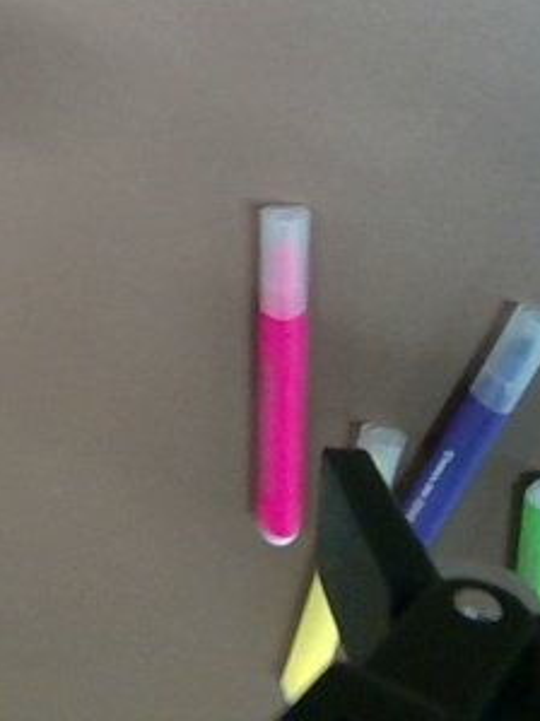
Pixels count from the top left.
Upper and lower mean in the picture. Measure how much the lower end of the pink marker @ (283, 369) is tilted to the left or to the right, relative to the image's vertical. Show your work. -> Ends: lower (280, 544); upper (285, 205)
Result: Left by 1°.
